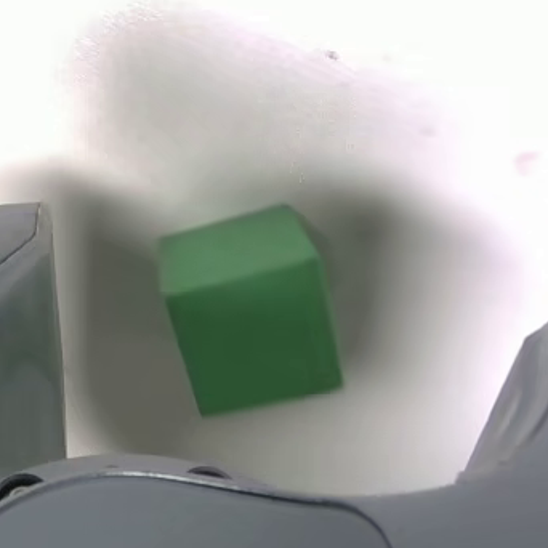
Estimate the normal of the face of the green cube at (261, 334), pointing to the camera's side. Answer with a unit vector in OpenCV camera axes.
(0.20, 0.40, -0.89)
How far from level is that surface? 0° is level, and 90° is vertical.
2°
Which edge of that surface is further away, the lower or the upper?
Lower
